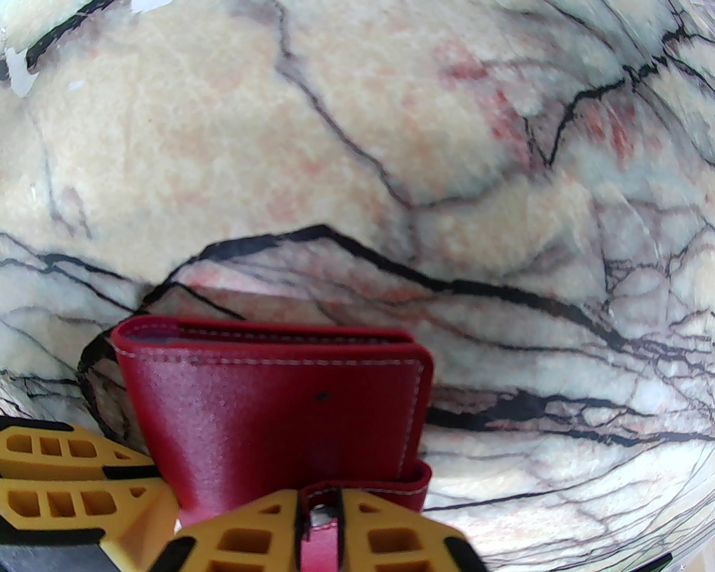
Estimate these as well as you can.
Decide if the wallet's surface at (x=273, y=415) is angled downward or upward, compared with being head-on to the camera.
Down
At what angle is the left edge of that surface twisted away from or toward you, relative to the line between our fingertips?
0°
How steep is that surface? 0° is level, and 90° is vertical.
7°
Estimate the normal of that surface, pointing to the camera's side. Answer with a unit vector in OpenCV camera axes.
x=0.09, y=0.30, z=-0.95
